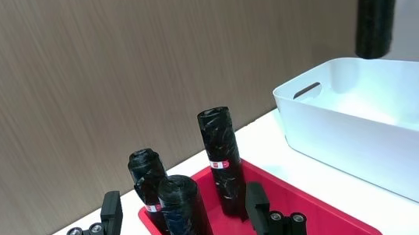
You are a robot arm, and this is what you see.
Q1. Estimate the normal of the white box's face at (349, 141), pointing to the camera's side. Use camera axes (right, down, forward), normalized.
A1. (-0.79, 0.49, -0.37)

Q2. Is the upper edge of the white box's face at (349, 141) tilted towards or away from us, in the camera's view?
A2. towards us

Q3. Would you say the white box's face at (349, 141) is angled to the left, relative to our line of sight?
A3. yep

